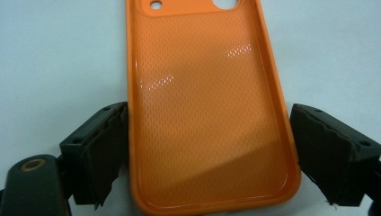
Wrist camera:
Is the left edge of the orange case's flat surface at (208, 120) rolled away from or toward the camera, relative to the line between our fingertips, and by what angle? 0°
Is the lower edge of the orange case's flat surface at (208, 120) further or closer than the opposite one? closer
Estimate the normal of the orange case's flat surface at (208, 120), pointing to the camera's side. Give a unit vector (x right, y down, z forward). x=0.00, y=-0.26, z=-0.97
